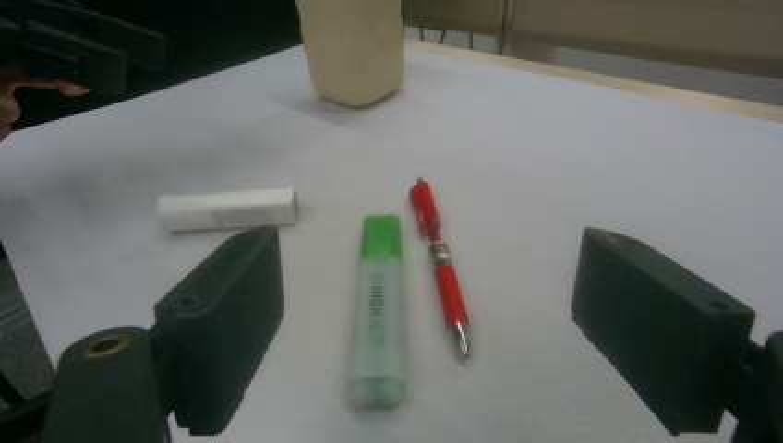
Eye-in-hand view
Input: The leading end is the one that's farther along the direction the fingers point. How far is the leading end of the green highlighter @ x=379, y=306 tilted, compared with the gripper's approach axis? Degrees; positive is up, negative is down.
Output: 20
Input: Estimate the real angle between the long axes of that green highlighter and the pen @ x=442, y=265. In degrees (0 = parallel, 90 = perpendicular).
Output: 6 degrees
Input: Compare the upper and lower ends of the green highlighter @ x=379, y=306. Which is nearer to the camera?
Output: the lower end
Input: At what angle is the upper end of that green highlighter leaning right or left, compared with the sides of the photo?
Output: 2 degrees right
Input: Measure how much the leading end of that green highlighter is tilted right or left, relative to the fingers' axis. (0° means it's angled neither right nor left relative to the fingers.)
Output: 0 degrees
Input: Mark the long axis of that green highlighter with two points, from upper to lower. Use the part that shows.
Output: x=382, y=214 and x=375, y=407
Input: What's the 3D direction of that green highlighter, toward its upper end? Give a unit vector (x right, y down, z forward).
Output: (0.00, -0.62, 0.79)
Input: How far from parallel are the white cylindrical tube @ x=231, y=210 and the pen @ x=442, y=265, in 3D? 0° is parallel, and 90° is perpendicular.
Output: 87 degrees
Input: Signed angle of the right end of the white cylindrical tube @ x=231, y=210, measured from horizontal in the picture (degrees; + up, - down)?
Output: 3
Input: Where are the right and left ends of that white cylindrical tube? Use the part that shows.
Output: x=297, y=207 and x=157, y=213
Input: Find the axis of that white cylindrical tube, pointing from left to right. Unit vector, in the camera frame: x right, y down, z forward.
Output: (1.00, -0.05, 0.05)
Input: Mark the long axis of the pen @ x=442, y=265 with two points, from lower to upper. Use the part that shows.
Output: x=469, y=356 and x=416, y=179
